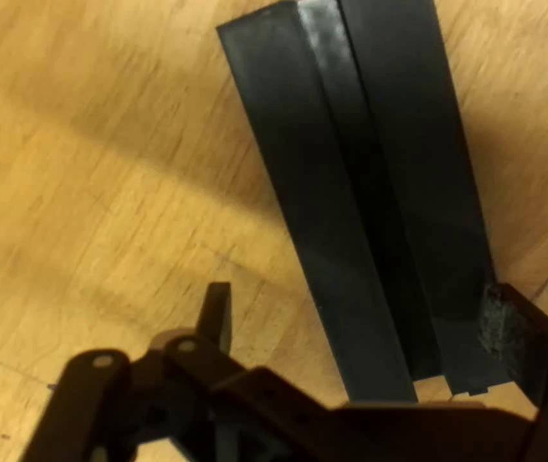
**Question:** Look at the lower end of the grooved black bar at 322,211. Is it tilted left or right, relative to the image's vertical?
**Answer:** Right

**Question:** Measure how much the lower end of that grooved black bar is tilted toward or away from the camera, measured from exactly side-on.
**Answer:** 20 deg away

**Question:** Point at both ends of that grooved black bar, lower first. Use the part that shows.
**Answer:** 386,408 and 257,11

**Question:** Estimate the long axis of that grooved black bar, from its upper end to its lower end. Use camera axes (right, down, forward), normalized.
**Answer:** [0.33, 0.90, 0.30]

